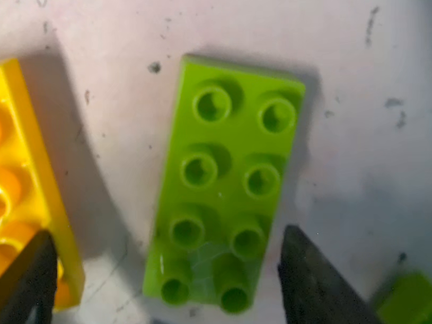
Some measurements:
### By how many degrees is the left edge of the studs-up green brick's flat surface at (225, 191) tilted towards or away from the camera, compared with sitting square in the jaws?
away from the camera by 1 deg

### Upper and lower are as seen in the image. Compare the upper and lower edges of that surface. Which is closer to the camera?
the upper edge

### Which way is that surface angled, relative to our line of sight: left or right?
right

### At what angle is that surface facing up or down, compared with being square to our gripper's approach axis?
up by 19 deg

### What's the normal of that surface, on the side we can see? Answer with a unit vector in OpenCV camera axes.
x=0.14, y=0.42, z=-0.90

